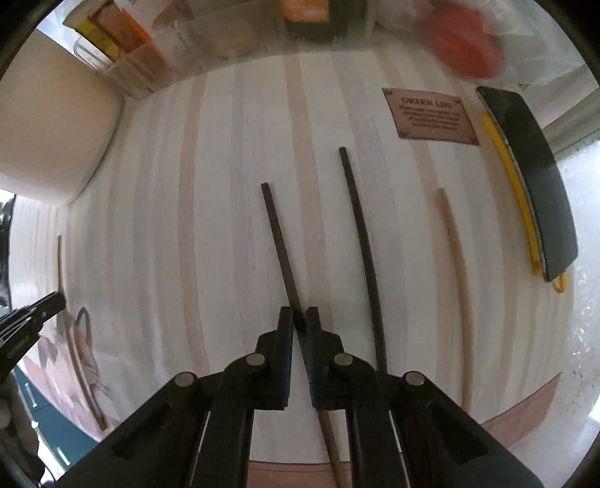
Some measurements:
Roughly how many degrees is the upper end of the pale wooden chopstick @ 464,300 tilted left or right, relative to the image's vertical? Left by 6 degrees.
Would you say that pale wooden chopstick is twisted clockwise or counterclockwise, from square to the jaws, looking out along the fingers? Counterclockwise.
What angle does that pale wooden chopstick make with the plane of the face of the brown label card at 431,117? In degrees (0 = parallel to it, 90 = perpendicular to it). 1 degree.
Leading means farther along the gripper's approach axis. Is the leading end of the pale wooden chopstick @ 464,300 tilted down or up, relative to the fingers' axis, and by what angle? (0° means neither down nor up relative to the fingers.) Up by 71 degrees.
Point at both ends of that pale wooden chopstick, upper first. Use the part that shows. 439,188 and 465,414
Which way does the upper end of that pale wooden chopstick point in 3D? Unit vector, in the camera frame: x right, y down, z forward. [-0.22, -0.97, 0.11]
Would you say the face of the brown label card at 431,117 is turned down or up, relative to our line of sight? Up.
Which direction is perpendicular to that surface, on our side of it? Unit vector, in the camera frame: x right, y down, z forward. [-0.09, -0.11, -0.99]
